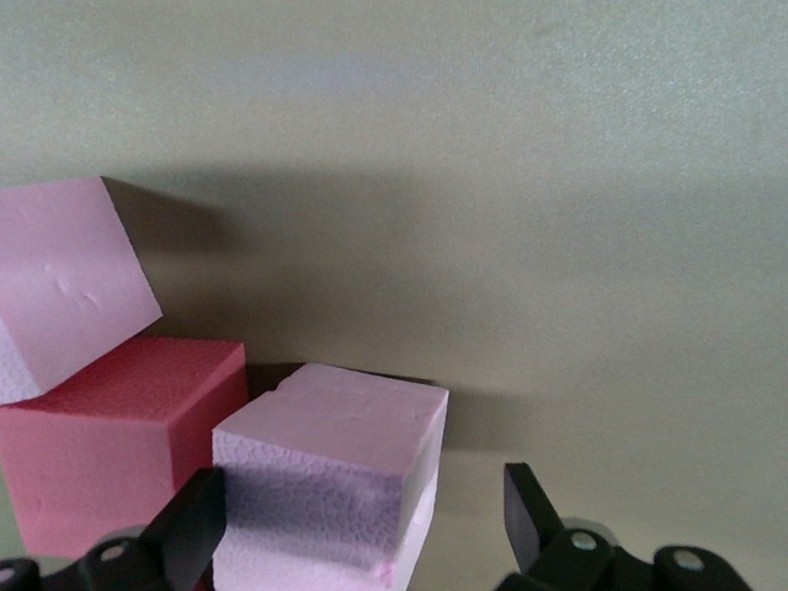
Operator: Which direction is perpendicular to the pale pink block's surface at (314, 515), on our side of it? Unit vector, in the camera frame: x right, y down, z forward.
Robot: (-0.21, 0.23, -0.95)
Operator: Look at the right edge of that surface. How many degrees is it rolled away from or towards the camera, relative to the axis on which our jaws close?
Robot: Towards by 12 deg.
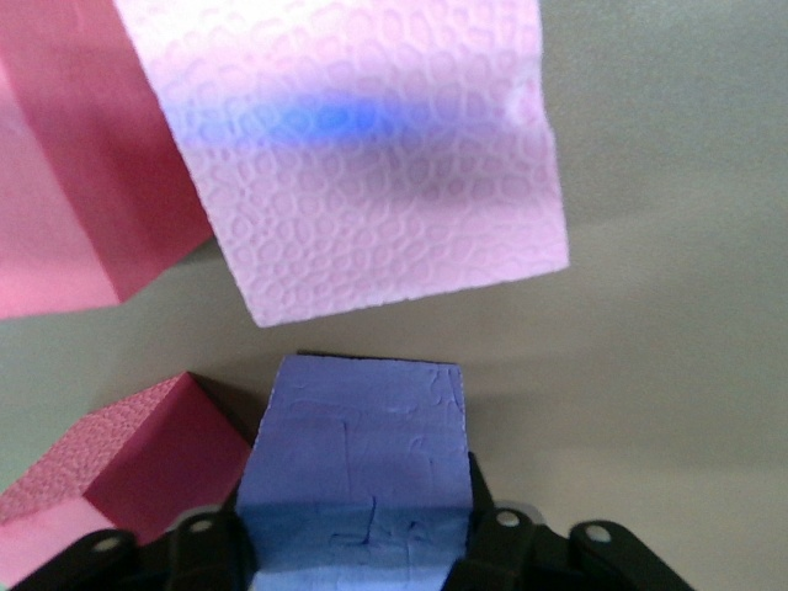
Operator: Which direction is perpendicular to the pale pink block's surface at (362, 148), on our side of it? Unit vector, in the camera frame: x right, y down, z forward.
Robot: (-0.12, 0.47, -0.87)
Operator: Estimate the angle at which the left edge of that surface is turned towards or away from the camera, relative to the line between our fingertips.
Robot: Away by 7 deg.
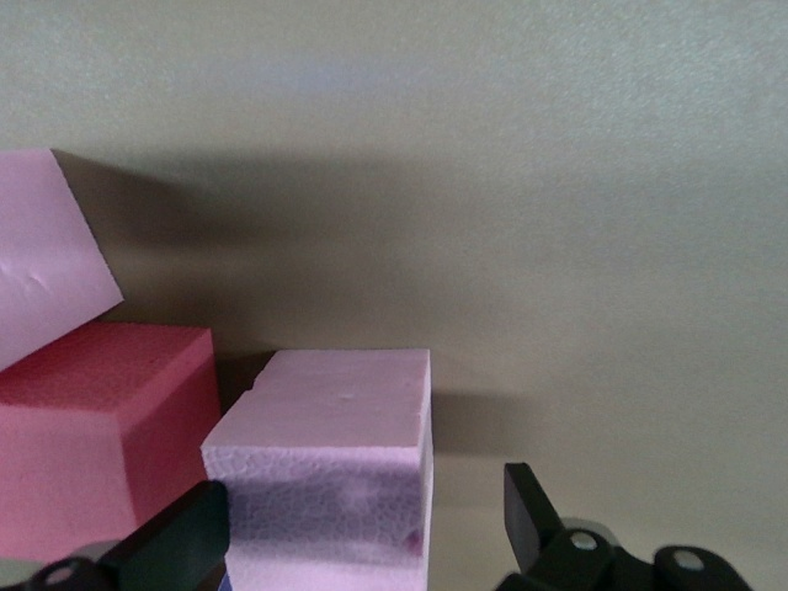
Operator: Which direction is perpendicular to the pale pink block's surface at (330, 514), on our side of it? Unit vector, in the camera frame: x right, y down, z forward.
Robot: (-0.10, 0.30, -0.95)
